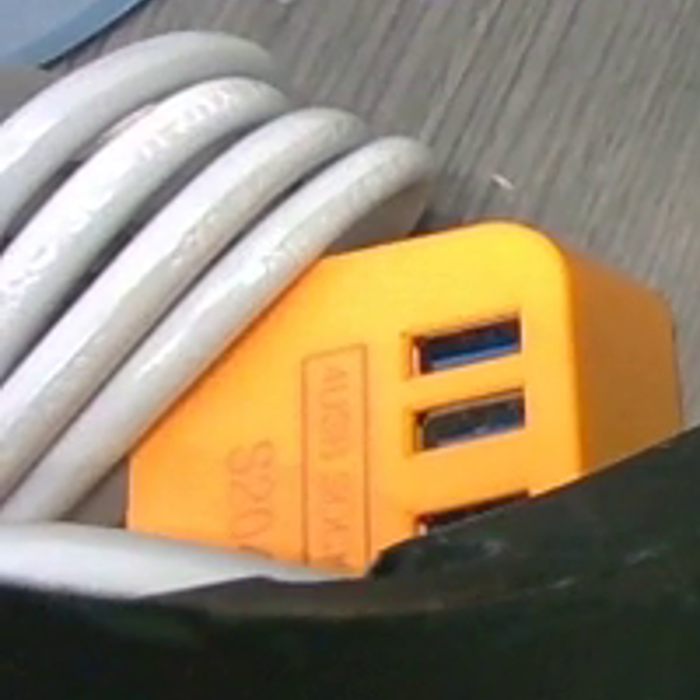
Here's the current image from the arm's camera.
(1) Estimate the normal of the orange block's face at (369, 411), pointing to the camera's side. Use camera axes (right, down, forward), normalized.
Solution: x=-0.47, y=-0.23, z=-0.85
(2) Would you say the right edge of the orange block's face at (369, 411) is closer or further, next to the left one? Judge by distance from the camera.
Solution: closer
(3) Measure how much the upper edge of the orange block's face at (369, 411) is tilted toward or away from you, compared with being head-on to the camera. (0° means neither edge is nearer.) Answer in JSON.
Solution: {"direction": "away", "degrees": 13}
